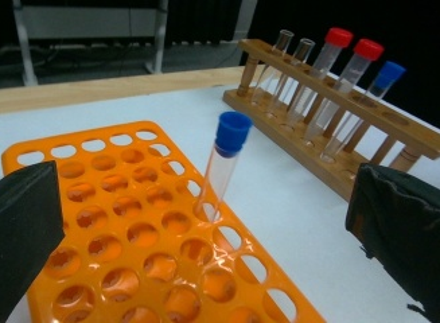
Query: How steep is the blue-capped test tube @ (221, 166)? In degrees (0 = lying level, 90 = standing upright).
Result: 87°
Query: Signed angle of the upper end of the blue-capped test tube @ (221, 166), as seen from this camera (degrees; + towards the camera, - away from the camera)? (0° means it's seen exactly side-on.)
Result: 43
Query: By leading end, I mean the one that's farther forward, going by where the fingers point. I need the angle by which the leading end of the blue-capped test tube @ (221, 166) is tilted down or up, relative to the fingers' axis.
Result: 65° down
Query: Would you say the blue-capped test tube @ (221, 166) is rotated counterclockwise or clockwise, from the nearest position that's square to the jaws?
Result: clockwise
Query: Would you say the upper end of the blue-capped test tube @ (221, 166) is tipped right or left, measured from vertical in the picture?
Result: right
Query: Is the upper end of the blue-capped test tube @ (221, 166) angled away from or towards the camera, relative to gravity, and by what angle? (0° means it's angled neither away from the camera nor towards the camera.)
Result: 3° towards
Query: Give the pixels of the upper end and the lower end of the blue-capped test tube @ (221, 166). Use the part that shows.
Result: (239, 112) and (203, 219)
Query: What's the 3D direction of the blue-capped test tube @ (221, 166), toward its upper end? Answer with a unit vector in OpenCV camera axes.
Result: [0.24, -0.73, -0.64]
